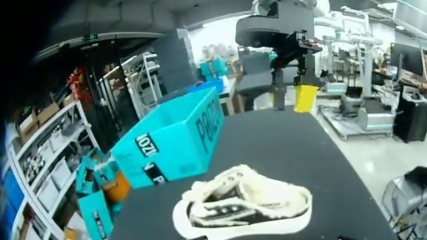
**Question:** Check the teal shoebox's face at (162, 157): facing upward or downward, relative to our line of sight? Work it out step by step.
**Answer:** Normal (right, down, forward): [-0.16, 0.38, -0.91]
Result: Downward

